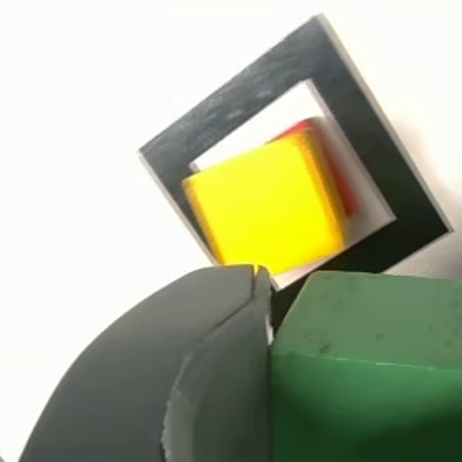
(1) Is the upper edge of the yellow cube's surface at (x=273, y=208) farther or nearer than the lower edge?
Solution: nearer
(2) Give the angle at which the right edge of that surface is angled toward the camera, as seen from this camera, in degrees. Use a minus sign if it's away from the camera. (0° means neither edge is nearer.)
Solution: 7
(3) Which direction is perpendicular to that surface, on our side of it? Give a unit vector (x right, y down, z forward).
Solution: (-0.19, 0.19, -0.96)
